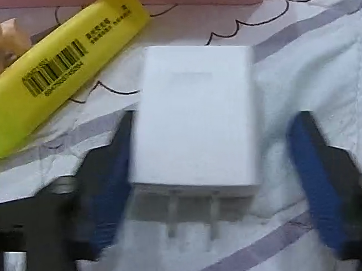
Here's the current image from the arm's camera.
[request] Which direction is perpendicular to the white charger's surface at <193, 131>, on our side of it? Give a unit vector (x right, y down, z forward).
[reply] x=-0.12, y=-0.31, z=-0.94
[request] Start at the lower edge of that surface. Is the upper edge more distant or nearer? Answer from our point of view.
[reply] More distant.
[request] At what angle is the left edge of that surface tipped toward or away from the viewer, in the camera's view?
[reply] 5 degrees away from the viewer.
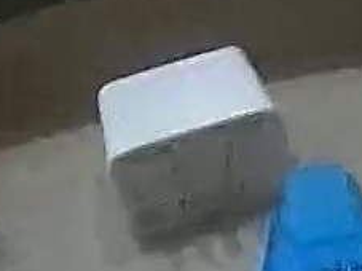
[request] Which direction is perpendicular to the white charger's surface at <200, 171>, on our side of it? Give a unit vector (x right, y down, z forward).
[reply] x=0.06, y=0.27, z=-0.96
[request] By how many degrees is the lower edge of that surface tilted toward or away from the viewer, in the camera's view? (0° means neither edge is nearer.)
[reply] 18 degrees away from the viewer.
